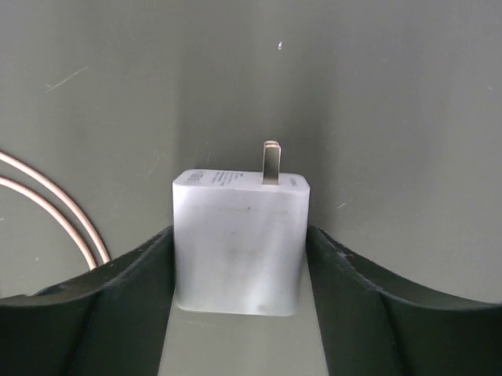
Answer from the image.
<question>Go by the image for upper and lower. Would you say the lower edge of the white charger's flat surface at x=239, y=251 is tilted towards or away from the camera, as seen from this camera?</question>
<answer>Away.</answer>
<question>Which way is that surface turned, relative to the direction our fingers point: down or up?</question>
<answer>Up.</answer>
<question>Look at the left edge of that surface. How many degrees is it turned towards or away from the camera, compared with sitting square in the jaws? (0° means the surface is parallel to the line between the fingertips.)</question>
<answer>4° away.</answer>
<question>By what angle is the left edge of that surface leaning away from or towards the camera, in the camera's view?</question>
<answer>6° away.</answer>
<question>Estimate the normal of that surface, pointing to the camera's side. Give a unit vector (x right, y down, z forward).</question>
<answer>(-0.05, 0.25, -0.97)</answer>
